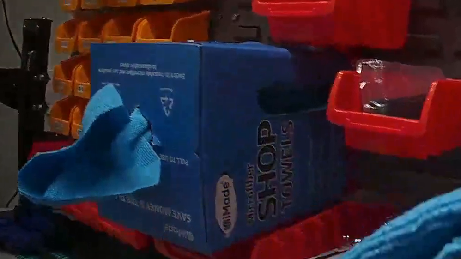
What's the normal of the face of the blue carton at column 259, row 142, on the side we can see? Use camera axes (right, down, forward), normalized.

x=0.66, y=0.11, z=-0.75

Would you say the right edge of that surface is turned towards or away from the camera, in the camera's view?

Away

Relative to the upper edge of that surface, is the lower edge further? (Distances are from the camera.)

Yes

